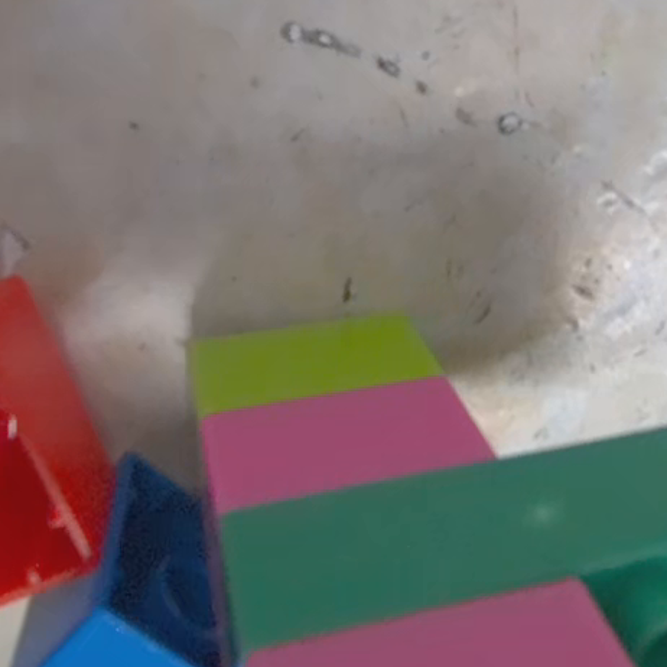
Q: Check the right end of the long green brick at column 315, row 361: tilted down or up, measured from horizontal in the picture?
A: up
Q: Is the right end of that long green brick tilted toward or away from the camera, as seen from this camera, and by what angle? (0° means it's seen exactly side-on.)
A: 7 degrees away
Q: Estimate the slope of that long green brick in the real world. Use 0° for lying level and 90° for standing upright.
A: 6 degrees
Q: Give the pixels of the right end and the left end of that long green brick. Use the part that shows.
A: column 436, row 342 and column 190, row 381
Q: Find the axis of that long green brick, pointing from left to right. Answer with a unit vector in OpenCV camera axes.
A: [0.98, -0.13, 0.15]
